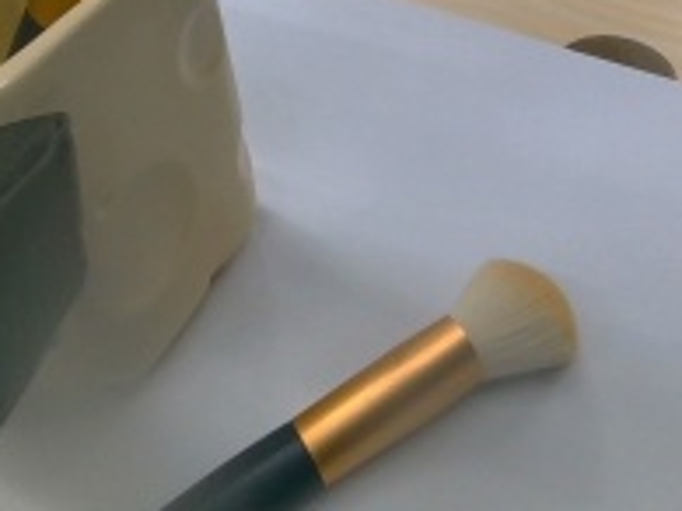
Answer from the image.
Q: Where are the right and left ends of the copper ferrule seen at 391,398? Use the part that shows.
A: 469,344 and 309,454
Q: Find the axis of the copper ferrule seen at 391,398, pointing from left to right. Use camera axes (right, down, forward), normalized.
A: (0.85, -0.50, 0.16)
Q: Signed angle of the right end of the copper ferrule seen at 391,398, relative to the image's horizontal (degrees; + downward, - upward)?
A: -34
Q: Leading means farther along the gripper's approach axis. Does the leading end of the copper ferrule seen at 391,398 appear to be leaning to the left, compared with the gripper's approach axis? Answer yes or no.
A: No
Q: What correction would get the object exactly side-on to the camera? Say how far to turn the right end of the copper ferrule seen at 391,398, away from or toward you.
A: Turn it 7 degrees toward me
